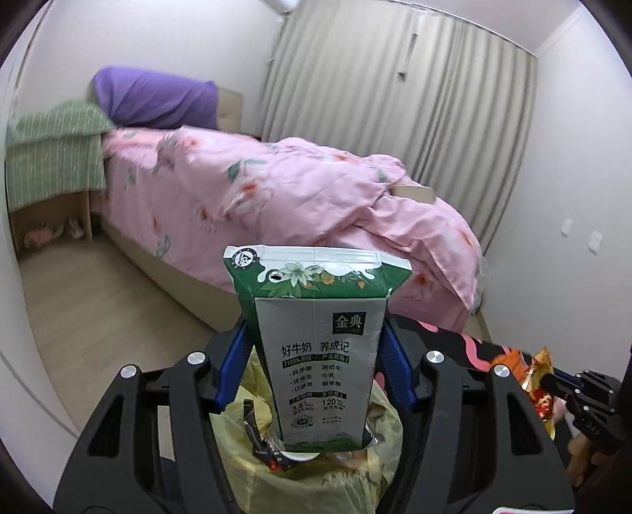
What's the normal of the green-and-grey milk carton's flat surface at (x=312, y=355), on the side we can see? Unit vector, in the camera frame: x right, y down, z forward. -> (0.02, 0.25, -0.97)
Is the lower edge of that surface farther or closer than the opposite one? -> farther
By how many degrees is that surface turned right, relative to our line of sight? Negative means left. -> 1
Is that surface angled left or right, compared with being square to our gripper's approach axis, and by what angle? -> 0 deg
